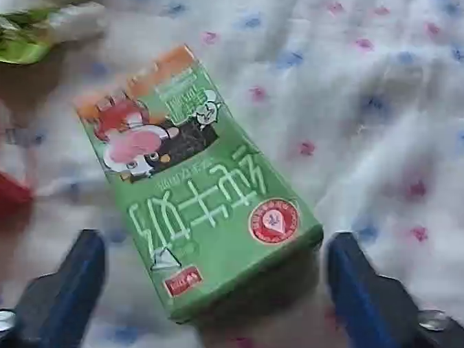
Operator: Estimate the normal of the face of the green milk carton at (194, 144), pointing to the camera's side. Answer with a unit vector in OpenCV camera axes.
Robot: x=-0.13, y=-0.45, z=-0.88
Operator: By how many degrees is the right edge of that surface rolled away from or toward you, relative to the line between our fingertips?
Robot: Toward me by 10°.
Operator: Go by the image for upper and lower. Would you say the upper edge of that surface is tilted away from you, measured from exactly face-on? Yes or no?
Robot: Yes.
